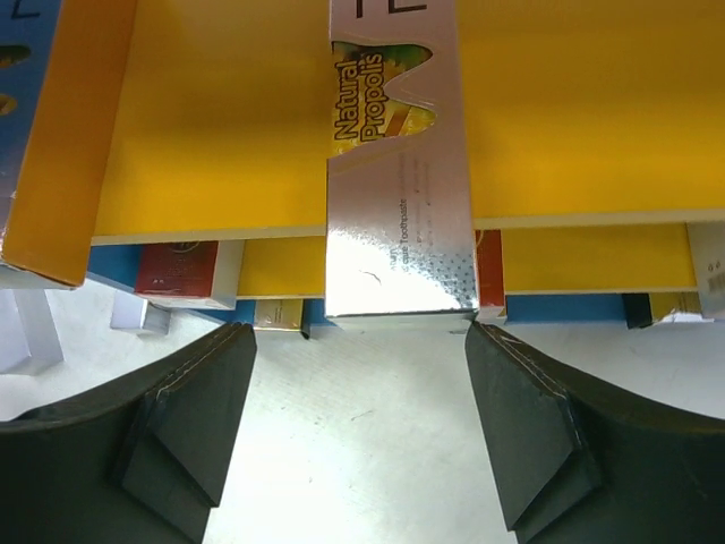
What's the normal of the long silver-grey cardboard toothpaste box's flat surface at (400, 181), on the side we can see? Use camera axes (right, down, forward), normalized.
[-0.15, -0.26, -0.95]
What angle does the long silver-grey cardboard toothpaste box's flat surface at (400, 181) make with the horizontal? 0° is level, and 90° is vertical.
0 deg.
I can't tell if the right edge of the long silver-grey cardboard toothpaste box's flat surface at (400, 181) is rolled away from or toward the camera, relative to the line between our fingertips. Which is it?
Toward.
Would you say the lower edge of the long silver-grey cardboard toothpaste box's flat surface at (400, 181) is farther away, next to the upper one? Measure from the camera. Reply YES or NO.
NO
